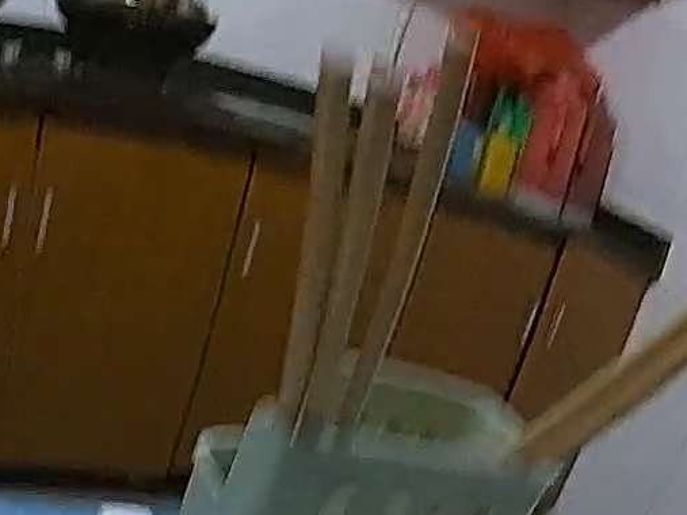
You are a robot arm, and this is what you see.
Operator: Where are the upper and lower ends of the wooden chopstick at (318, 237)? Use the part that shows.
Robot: (339, 54) and (286, 419)
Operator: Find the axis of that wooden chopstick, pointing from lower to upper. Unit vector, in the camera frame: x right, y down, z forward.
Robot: x=0.17, y=-0.77, z=-0.62
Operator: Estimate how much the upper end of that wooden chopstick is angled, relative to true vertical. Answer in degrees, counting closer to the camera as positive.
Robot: 28
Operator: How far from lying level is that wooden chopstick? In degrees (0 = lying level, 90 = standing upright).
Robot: 61°.
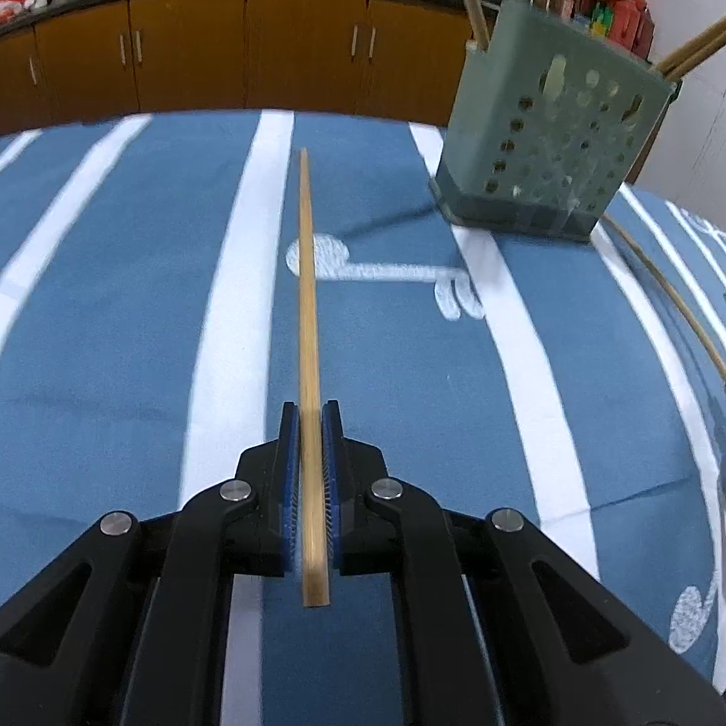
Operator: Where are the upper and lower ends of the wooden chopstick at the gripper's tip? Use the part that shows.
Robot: (303, 149) and (317, 607)
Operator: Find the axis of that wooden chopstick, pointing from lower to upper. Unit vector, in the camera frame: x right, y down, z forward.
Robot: x=-0.12, y=-0.78, z=0.61
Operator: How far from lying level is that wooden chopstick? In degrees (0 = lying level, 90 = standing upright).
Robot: 6°.
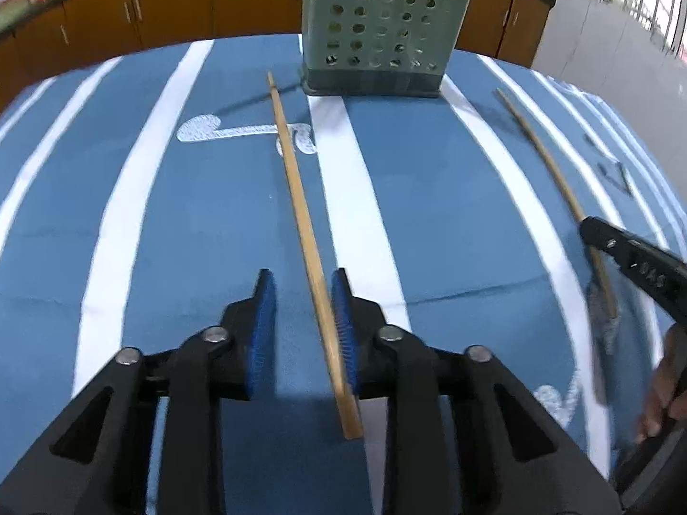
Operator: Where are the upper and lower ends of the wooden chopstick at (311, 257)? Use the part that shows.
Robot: (270, 72) and (353, 439)
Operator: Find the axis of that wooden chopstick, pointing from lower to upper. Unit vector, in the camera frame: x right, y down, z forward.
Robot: x=-0.25, y=-0.88, z=0.41
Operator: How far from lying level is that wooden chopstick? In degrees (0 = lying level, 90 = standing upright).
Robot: 1°.
